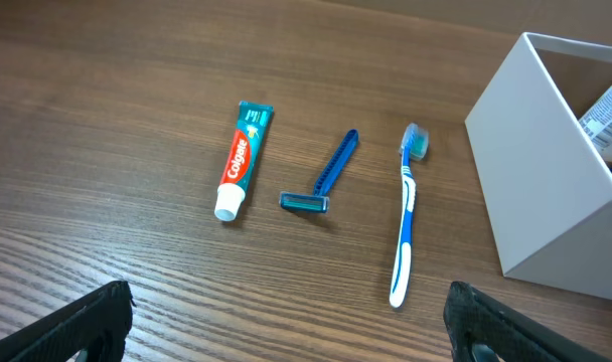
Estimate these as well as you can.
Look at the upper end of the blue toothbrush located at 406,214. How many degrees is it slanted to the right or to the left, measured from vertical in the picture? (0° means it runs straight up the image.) 4 degrees right
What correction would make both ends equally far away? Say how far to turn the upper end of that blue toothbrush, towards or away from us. Turn it 42 degrees towards us
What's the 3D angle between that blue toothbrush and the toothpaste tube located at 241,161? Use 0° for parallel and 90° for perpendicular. 11 degrees
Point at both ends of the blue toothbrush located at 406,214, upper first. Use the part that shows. 412,124 and 398,308
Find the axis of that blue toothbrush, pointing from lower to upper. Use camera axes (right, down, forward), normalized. (0.25, -0.71, 0.66)
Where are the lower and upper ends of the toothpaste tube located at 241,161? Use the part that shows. 223,221 and 259,102
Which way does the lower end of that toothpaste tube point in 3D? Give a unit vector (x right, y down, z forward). (-0.07, 0.73, -0.68)
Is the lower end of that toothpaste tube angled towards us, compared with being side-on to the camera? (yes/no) Yes
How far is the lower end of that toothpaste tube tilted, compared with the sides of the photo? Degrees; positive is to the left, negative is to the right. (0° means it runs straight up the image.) 17
